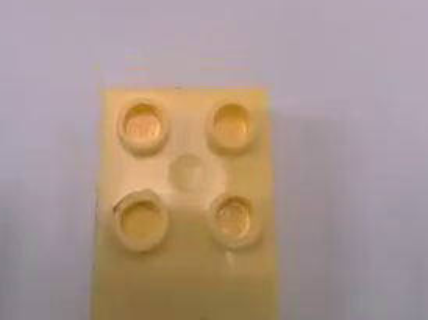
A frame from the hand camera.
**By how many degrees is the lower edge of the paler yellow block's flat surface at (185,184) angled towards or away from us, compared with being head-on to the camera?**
4 degrees towards

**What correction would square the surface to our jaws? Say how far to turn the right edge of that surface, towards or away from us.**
turn it 7 degrees towards us

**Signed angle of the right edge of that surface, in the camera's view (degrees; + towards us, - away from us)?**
-2

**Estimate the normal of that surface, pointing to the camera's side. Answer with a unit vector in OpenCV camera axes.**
(0.08, -0.11, -0.99)

